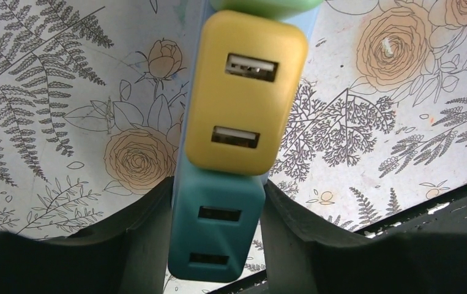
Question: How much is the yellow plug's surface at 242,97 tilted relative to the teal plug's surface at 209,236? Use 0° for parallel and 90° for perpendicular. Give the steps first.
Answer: Normal (right, down, forward): [0.07, 0.42, -0.91]
Other normal: [0.09, 0.41, -0.91]
Result: 2°

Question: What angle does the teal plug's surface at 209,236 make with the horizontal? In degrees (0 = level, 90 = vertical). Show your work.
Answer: Normal (right, down, forward): [0.09, 0.41, -0.91]
Up: [0.11, 0.38, -0.92]
Result: 2°

